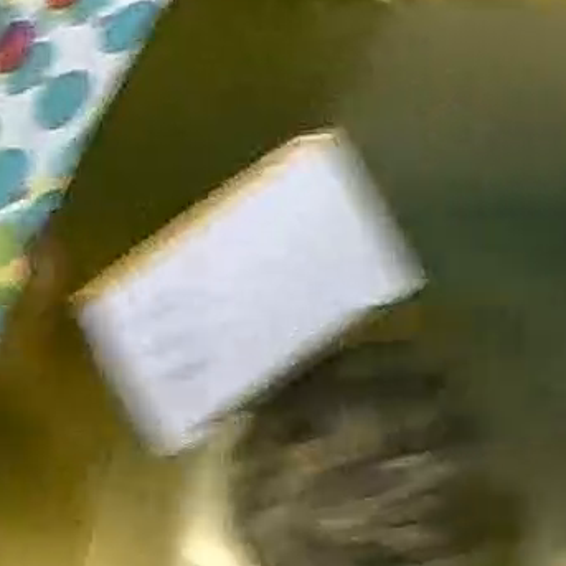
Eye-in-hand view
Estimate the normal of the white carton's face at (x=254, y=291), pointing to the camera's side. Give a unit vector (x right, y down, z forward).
[-0.11, -0.02, -0.99]

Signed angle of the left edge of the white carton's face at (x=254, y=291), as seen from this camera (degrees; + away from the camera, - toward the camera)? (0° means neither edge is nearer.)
8

